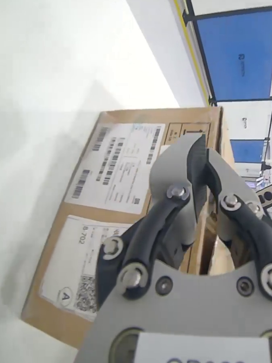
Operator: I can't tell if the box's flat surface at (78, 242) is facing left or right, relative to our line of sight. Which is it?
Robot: left
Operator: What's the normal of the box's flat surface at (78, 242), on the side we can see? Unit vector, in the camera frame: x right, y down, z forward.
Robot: [-0.44, -0.31, -0.84]
